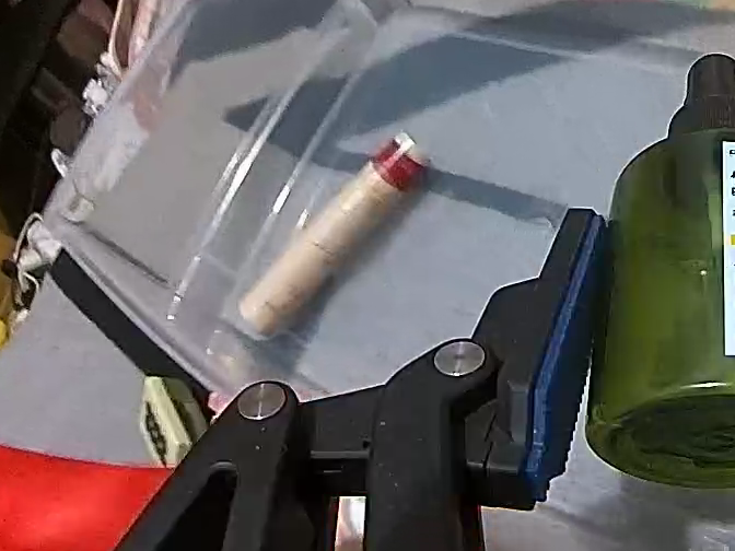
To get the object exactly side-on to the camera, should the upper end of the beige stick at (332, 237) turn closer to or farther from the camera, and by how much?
Turn it 10 degrees farther from the camera
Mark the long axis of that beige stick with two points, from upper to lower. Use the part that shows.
(418, 146) and (251, 330)
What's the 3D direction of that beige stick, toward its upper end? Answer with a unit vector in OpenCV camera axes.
x=0.67, y=-0.72, z=-0.17
